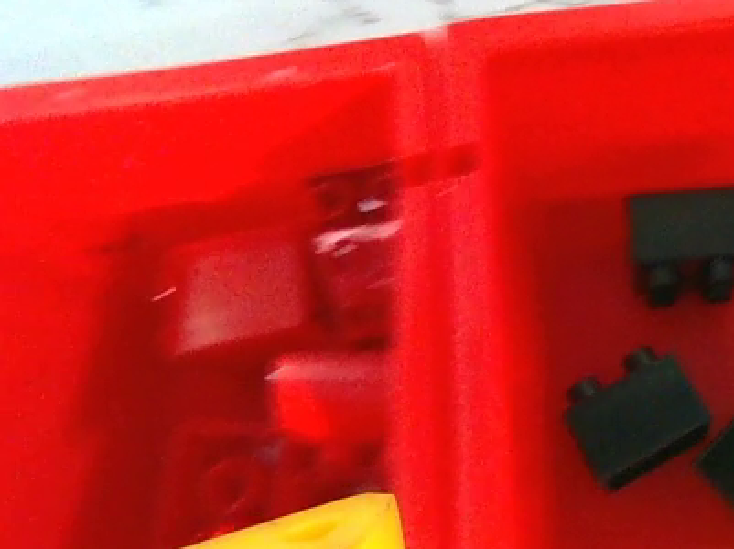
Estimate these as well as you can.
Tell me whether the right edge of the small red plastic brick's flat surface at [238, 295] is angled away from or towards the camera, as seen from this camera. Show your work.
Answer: Normal (right, down, forward): (-0.37, -0.29, -0.88)
Result: Towards the camera.
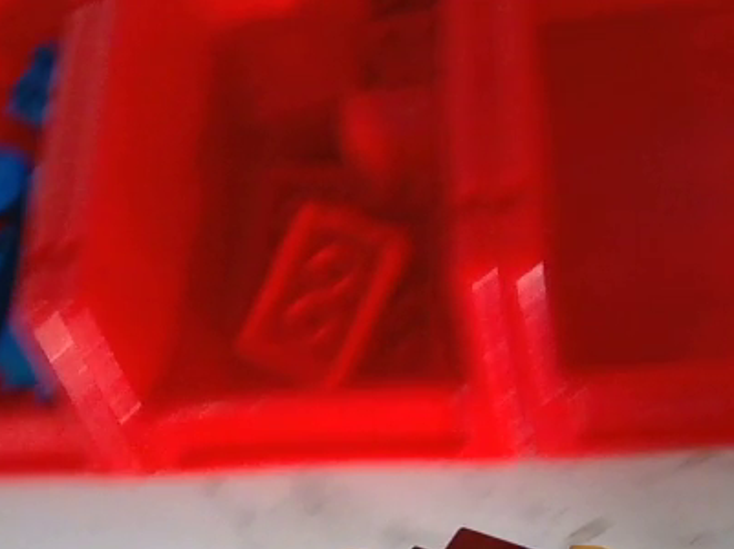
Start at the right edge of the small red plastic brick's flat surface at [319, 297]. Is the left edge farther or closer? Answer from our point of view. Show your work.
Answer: Normal (right, down, forward): (-0.31, -0.26, -0.91)
Result: Farther.
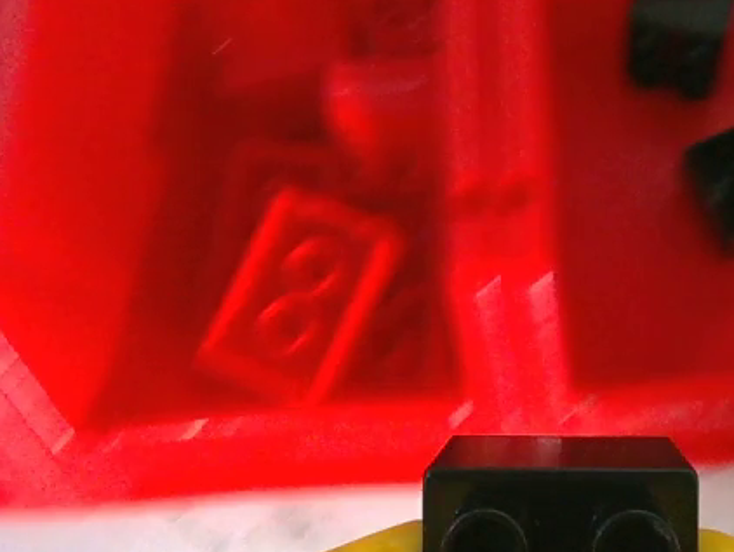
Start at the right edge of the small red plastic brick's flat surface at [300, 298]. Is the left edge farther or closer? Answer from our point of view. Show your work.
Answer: Normal (right, down, forward): (-0.31, -0.21, -0.93)
Result: Farther.
